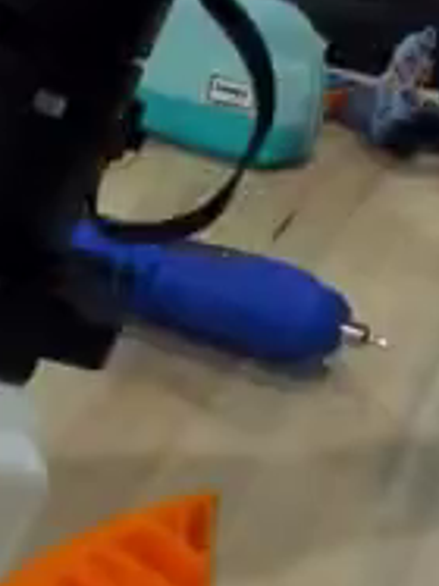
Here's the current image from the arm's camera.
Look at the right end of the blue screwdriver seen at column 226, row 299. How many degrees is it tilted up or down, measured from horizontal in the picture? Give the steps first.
Ends: right column 382, row 350; left column 69, row 248
Result: 18° down.
